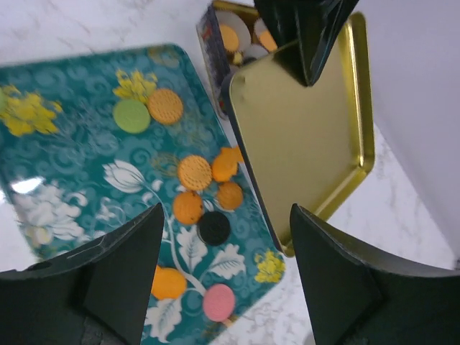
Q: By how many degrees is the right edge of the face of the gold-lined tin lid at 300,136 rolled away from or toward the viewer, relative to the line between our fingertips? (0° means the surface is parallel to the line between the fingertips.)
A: away by 40°
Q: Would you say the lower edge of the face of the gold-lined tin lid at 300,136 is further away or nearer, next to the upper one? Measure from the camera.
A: further away
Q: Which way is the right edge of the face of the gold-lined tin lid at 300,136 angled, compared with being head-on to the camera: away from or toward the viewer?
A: away
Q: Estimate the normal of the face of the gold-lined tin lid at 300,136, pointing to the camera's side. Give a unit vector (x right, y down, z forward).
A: [0.64, 0.17, -0.74]
